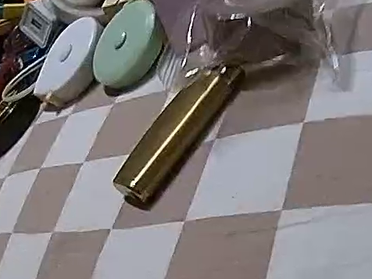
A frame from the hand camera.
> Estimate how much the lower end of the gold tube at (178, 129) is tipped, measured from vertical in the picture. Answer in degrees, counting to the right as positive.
-38
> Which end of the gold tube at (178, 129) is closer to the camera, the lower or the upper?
the lower end
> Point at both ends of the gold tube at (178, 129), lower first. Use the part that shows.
(127, 199) and (235, 63)
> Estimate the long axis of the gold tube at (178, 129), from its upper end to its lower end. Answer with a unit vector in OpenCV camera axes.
[-0.61, 0.74, -0.29]
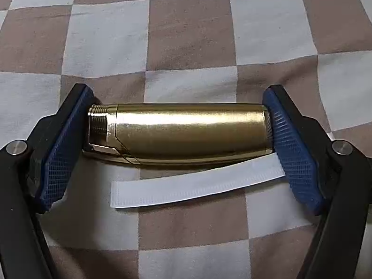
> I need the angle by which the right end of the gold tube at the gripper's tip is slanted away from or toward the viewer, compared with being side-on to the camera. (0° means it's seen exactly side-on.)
away from the viewer by 2 deg
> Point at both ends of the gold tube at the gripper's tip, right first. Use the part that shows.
(271, 131) and (84, 133)
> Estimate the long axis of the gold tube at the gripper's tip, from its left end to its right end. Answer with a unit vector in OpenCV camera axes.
[1.00, -0.01, 0.05]
